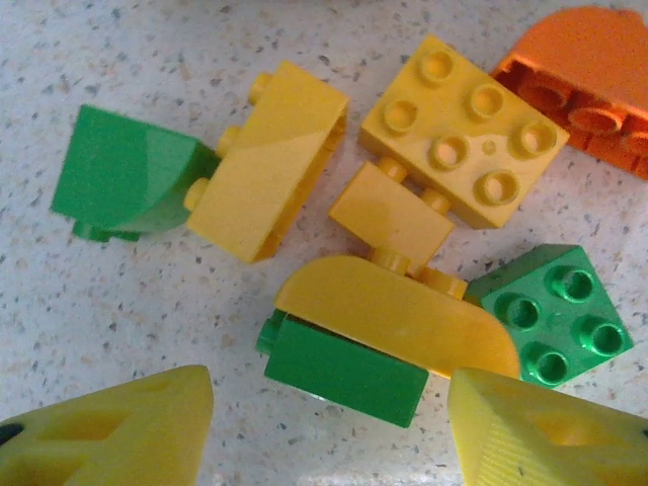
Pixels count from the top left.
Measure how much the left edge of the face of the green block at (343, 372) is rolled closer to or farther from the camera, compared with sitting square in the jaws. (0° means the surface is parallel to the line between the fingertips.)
1 deg farther

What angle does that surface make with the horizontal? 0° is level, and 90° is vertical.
0 deg

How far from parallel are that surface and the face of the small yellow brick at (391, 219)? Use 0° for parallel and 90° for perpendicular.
1 deg

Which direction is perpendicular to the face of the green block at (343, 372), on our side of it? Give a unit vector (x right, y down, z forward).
(-0.04, 0.03, -1.00)

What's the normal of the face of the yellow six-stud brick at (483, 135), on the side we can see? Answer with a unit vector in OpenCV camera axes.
(-0.08, 0.06, -0.99)

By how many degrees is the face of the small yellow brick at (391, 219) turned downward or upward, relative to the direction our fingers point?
25 deg up

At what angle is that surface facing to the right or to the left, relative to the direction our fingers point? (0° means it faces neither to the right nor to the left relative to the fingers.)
2 deg left

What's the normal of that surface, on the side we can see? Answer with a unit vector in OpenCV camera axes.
(-0.05, 0.04, -1.00)

